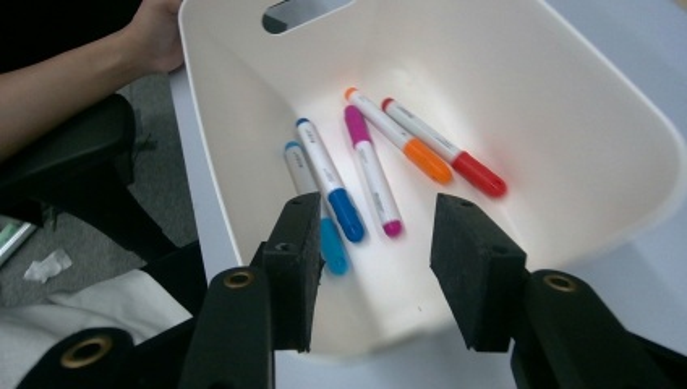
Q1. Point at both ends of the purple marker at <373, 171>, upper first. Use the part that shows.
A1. <349, 106> and <396, 235>

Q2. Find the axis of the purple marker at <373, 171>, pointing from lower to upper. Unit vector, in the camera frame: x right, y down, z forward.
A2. (-0.27, -0.87, 0.42)

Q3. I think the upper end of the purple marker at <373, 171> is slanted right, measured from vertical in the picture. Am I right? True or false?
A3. false

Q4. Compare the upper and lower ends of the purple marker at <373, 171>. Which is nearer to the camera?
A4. lower

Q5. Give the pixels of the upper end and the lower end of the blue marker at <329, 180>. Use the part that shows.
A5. <300, 119> and <358, 241>

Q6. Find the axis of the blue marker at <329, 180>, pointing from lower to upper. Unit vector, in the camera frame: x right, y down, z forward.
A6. (-0.39, -0.80, 0.45)

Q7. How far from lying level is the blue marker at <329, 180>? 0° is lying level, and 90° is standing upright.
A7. 1 degree

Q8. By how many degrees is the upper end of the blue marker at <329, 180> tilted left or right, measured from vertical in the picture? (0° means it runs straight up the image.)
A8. 25 degrees left

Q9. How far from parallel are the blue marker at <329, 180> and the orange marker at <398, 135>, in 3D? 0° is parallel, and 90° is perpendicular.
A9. 15 degrees

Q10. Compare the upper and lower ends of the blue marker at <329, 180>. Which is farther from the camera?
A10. upper

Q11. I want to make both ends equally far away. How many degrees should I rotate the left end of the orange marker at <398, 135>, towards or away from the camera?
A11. turn it 28 degrees towards the camera

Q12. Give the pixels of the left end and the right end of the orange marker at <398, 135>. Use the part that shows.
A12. <346, 91> and <449, 180>

